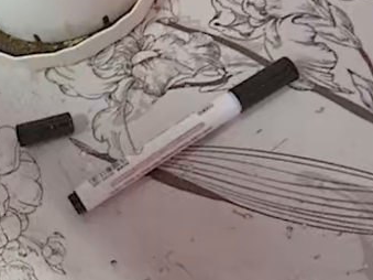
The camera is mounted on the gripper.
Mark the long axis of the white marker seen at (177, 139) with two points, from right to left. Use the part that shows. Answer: (294, 63) and (73, 208)
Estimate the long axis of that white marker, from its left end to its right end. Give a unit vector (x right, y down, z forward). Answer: [0.82, -0.54, 0.19]
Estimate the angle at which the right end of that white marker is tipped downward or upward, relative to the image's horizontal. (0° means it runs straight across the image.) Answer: 33 degrees up.
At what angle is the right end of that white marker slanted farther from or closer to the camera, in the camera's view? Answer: 10 degrees farther.
